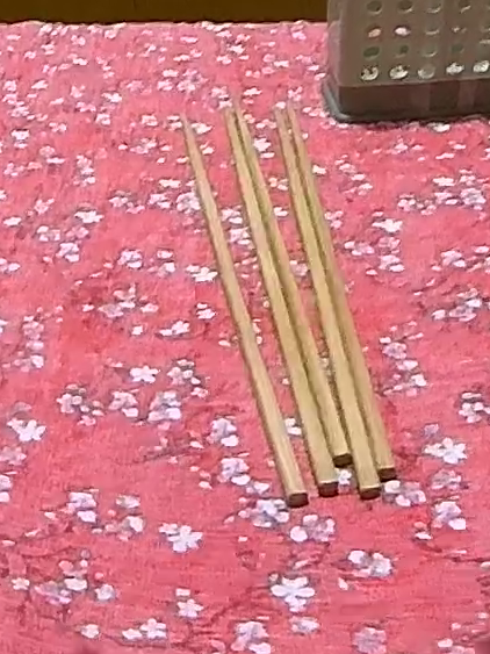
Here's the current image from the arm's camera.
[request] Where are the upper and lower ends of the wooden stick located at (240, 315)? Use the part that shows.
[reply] (184, 119) and (300, 506)
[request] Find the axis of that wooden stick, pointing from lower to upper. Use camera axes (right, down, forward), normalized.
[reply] (-0.20, -0.70, 0.68)
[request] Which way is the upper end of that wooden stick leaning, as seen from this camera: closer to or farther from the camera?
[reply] farther
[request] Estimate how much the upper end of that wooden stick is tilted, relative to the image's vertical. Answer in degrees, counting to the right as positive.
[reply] -17
